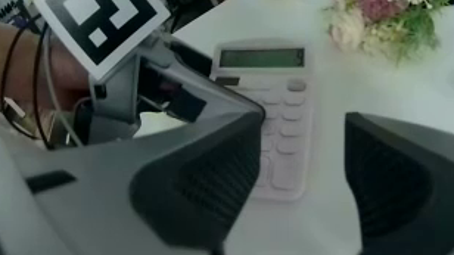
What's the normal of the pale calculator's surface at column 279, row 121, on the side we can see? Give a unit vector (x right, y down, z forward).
x=-0.37, y=-0.29, z=-0.88
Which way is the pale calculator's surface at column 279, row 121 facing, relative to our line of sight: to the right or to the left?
left
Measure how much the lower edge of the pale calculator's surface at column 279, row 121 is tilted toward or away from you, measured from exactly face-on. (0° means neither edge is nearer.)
18° toward
